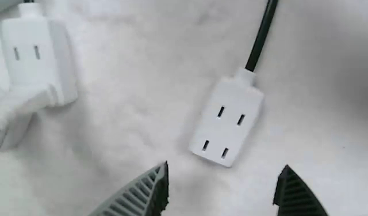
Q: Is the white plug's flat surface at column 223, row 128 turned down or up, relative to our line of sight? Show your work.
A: Normal (right, down, forward): [-0.12, 0.19, -0.98]
Result: Down
